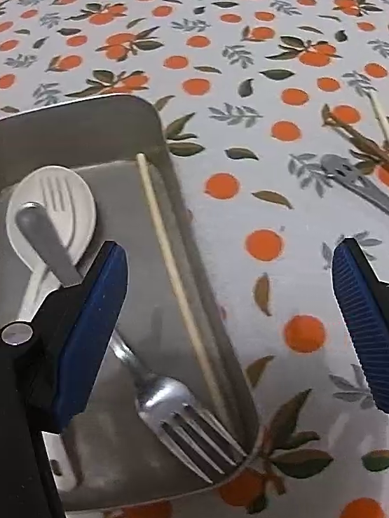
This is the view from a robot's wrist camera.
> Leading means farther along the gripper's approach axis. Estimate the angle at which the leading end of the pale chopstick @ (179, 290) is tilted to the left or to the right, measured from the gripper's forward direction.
22 degrees to the left
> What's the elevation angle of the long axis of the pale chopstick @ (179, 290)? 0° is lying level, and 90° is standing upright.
2 degrees
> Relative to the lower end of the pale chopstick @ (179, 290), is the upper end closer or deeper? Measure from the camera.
Deeper
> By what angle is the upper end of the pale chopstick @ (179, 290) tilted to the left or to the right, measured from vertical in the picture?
18 degrees to the left
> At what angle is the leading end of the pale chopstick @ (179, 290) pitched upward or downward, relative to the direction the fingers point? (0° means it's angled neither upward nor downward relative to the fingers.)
32 degrees upward
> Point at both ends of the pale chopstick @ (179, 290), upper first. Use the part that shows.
(138, 153) and (227, 425)
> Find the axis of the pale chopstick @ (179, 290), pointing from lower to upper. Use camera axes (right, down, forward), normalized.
[-0.29, -0.84, 0.45]
